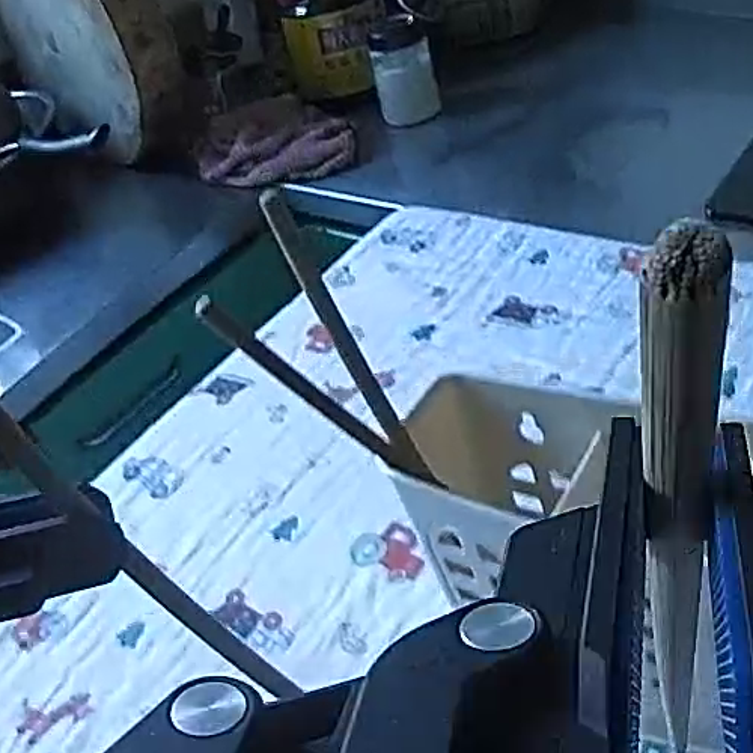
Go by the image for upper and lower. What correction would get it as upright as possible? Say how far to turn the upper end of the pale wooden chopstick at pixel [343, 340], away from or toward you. Turn it 10 deg toward me
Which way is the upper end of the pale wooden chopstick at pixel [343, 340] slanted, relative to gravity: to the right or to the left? Left
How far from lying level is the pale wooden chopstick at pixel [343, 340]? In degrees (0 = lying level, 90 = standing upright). 77 deg
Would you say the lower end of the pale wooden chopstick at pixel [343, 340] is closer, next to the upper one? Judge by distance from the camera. No
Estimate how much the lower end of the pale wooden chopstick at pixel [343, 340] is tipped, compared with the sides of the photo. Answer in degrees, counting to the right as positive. 29
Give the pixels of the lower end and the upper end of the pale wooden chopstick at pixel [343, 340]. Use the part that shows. [427, 485] and [265, 191]
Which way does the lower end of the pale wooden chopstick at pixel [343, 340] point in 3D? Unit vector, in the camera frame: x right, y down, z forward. (0.44, 0.78, 0.44)
